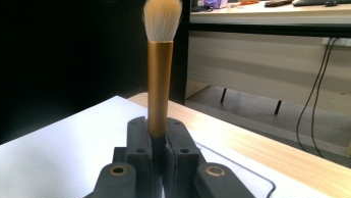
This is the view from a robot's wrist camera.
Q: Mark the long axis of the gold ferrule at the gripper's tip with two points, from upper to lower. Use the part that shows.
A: (161,41) and (156,137)
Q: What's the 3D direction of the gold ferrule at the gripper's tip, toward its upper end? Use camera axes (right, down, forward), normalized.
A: x=0.08, y=-0.93, z=-0.37
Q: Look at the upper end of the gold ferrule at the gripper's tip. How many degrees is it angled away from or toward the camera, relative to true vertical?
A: 4 degrees away.
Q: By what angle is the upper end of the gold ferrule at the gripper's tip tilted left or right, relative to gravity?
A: 7 degrees right.
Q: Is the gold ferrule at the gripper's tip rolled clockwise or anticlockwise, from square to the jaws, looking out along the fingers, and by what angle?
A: 0 degrees.
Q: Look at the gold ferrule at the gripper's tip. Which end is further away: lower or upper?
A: Lower.
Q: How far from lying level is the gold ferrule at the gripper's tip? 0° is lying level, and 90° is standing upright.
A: 82 degrees.
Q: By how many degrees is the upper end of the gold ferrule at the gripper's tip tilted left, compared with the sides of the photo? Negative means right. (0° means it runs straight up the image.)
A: -3
